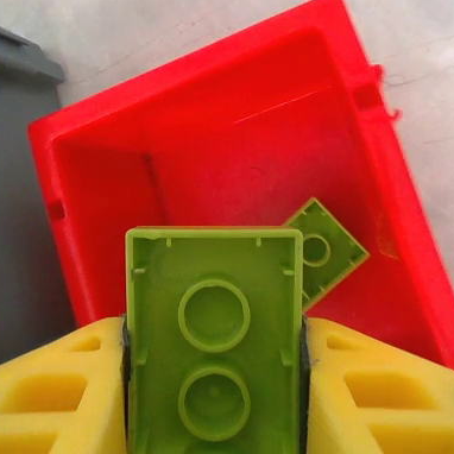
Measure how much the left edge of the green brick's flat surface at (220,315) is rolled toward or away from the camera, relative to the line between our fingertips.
away by 2°
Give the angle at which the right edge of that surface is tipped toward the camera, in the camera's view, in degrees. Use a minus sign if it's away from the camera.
1
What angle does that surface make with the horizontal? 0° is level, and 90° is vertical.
15°
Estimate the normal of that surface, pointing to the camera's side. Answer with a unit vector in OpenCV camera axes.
x=0.00, y=0.06, z=-1.00
